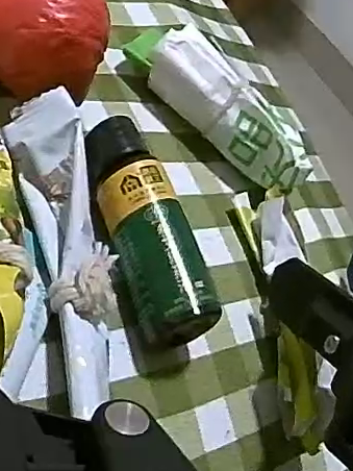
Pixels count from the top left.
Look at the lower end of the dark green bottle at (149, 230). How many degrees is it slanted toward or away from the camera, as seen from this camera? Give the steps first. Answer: Ends: lower (186, 342); upper (104, 121)
Axis, upper to lower (right, down, forward): [0.39, 0.86, -0.32]
Result: 21 degrees toward
